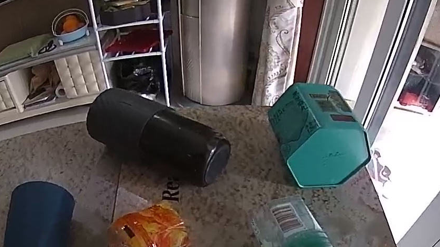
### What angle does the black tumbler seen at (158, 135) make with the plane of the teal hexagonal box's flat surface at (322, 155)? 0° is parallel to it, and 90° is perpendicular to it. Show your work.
Ends: right (224, 169); left (90, 105)
Axis, left to right (right, down, forward): [0.84, 0.42, -0.34]
Other normal: [0.19, 0.61, -0.77]
Result: 43 degrees

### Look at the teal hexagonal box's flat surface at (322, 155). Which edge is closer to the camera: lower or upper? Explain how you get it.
Normal (right, down, forward): [0.19, 0.61, -0.77]
Result: upper

